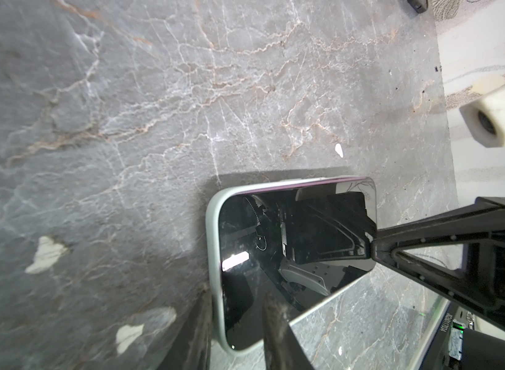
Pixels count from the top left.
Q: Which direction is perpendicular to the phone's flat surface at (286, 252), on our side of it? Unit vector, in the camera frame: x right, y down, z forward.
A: [0.60, -0.04, -0.80]
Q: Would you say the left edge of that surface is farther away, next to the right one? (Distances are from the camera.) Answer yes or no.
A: no
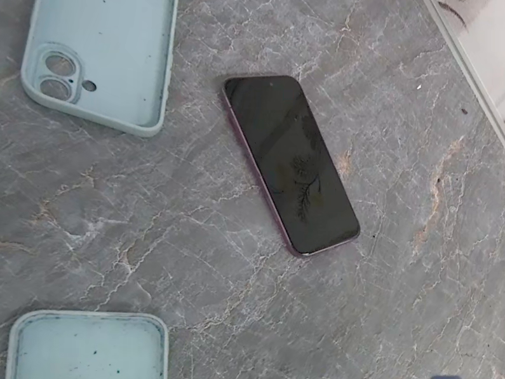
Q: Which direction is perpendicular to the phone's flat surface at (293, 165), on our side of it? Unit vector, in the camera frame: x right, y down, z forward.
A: [0.28, -0.39, -0.88]
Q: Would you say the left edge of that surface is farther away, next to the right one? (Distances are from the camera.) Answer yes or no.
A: no
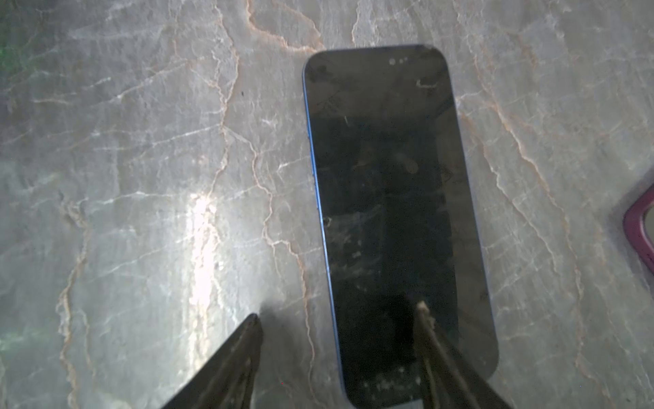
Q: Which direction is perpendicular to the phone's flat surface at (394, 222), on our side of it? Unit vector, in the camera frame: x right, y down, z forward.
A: [0.12, -0.08, -0.99]
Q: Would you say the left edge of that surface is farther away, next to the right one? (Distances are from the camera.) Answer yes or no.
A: no
